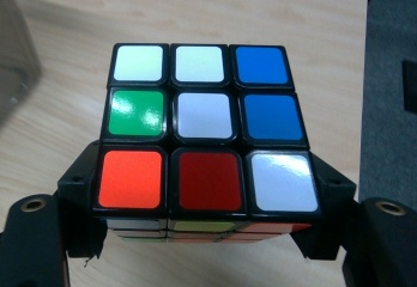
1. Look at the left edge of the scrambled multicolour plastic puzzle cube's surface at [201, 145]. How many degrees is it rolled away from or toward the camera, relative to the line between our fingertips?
Away by 1 degree.
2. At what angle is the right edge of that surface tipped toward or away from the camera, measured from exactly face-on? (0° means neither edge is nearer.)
Away by 7 degrees.
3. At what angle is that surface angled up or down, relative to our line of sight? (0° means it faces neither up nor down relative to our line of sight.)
Up by 25 degrees.
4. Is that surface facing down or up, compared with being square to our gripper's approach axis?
Up.
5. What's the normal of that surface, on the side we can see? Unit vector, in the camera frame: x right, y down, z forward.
(0.14, -0.42, -0.90)
